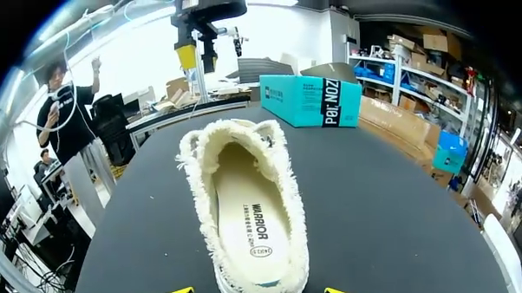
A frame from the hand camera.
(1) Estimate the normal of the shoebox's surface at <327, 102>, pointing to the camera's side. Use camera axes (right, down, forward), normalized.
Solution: x=0.26, y=0.37, z=-0.89
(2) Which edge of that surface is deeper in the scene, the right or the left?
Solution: the right edge
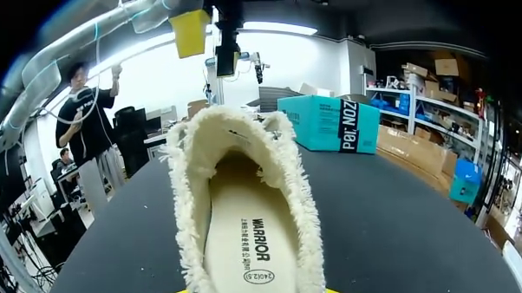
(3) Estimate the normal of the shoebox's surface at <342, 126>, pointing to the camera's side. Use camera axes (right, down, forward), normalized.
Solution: x=0.16, y=0.22, z=-0.96
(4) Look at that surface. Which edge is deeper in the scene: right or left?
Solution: the right edge
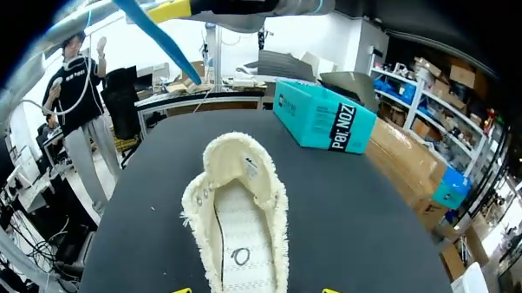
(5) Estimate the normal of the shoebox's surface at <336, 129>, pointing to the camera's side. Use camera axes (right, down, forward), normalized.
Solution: x=0.16, y=0.45, z=-0.88
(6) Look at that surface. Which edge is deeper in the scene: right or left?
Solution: the right edge
